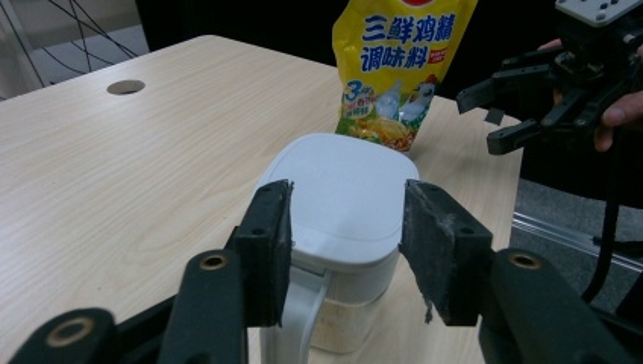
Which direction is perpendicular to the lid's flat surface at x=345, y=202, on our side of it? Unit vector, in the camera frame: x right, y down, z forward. (0.04, -0.76, -0.65)
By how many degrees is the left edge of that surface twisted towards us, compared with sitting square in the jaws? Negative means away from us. 2
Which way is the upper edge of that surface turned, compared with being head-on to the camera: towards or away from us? away
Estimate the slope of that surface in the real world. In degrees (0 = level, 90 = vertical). 2°
